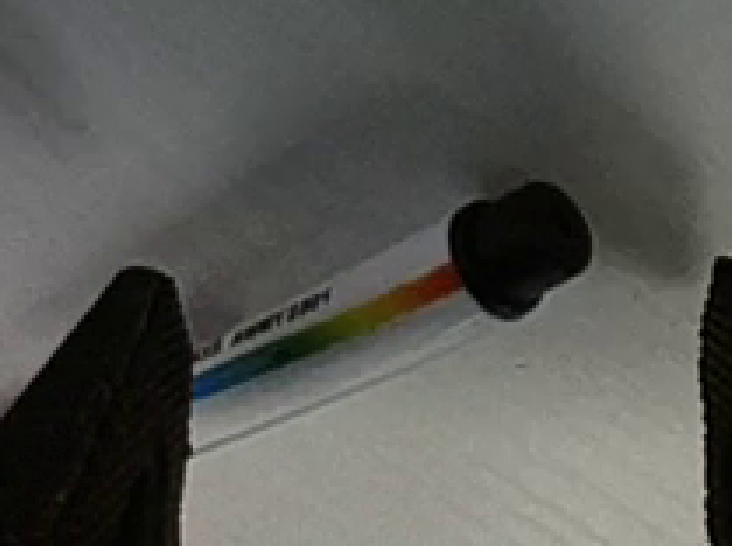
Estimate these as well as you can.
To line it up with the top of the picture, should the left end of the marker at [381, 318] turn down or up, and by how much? Turn it 26 degrees up.
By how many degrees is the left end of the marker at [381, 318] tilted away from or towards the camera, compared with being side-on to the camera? 41 degrees away.
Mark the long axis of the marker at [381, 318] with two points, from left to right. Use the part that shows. [174, 411] and [582, 214]
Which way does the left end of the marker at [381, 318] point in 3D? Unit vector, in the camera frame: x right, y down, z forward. [-0.68, 0.37, 0.63]
